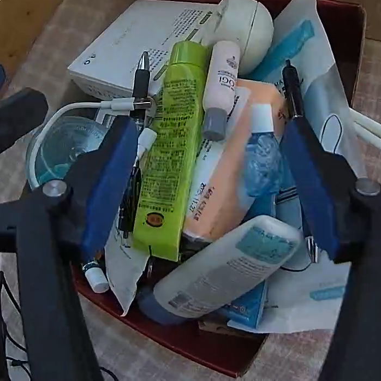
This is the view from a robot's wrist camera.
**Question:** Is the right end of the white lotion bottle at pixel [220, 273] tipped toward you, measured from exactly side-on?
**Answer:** yes

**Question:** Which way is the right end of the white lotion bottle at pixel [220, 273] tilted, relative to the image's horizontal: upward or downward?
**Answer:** up

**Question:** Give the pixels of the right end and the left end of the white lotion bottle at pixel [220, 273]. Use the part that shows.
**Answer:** [290, 220] and [146, 318]

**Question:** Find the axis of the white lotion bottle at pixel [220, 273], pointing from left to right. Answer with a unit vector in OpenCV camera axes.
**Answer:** (0.57, -0.59, -0.57)

